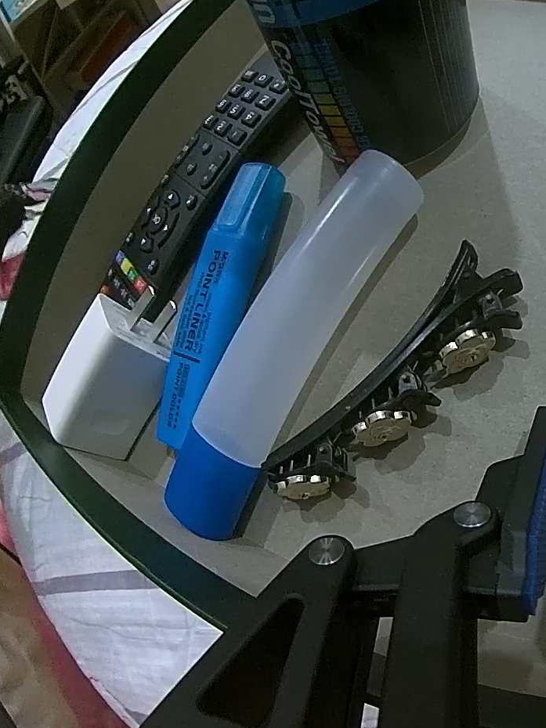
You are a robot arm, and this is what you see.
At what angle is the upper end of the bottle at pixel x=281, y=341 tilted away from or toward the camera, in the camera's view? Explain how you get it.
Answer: Ends: upper x=397, y=161; lower x=199, y=535
Axis, lower to upper (right, down, forward): x=0.50, y=-0.86, z=-0.09
Result: 3 degrees toward.
